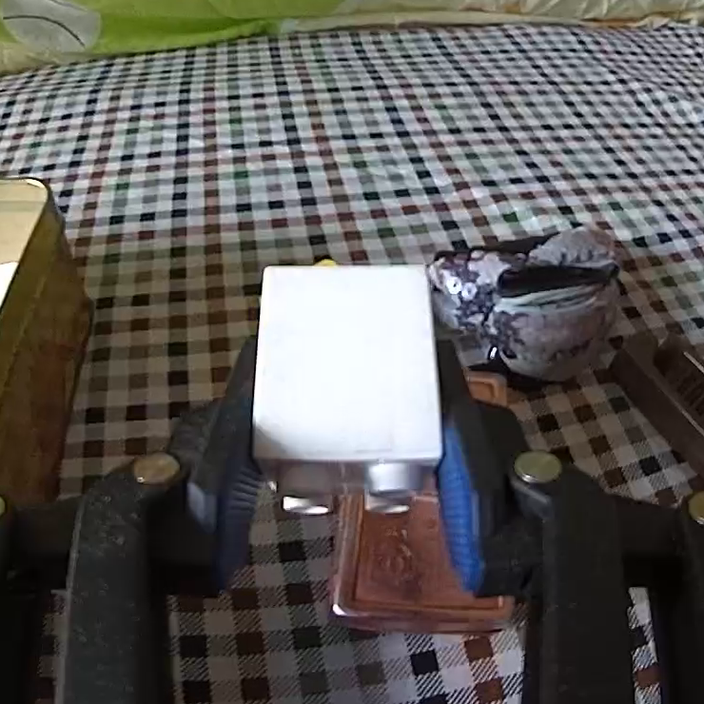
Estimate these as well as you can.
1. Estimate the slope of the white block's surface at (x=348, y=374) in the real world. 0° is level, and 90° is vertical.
12°
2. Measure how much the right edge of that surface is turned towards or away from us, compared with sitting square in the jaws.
towards us by 1°
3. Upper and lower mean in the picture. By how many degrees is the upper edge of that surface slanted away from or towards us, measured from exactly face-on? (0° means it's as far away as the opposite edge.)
away from us by 23°
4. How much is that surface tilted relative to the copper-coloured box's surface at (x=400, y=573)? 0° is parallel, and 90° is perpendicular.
11°
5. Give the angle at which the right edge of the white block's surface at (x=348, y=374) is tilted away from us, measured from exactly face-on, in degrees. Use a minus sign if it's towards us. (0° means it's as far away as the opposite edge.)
0
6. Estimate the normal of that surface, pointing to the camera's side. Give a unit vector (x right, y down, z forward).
(0.01, -0.42, -0.91)
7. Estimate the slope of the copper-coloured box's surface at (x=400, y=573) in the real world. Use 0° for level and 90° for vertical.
3°
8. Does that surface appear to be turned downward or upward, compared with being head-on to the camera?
upward
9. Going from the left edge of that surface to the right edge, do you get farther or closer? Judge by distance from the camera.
farther
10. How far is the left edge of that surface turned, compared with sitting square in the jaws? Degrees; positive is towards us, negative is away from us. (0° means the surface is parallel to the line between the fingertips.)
3
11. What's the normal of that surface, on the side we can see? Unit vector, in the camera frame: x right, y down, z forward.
(0.08, -0.58, -0.81)
